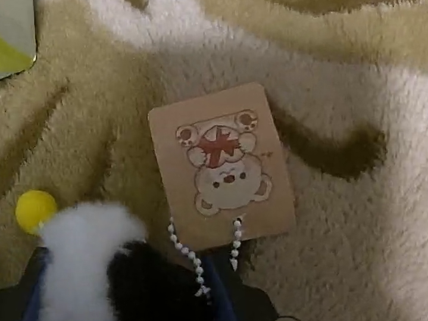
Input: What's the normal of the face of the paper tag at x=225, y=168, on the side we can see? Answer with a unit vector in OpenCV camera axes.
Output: (0.02, -0.05, -1.00)
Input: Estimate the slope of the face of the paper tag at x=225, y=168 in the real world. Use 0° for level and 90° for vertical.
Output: 9°
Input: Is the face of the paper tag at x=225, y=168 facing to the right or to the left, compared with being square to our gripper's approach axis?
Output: to the left
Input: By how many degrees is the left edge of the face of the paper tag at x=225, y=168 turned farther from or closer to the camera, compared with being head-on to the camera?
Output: 3° closer to the camera
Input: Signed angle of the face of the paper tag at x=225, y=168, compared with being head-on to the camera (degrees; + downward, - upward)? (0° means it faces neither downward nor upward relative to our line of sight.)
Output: -2
